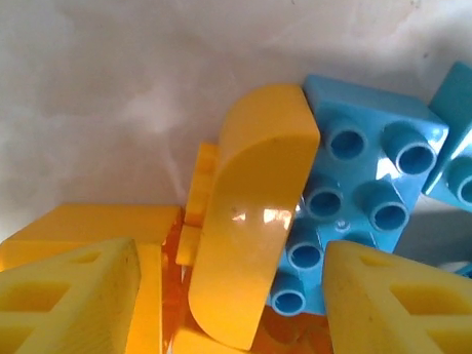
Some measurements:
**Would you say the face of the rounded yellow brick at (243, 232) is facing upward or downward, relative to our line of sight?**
Down.

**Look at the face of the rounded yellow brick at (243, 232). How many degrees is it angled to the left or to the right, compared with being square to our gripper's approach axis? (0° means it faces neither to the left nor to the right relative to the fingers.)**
1 degree left.

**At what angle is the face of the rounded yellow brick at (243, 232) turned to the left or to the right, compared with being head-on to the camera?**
1 degree right.

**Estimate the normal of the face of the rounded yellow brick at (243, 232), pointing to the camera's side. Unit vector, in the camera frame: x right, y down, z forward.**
(-0.01, 0.51, -0.86)

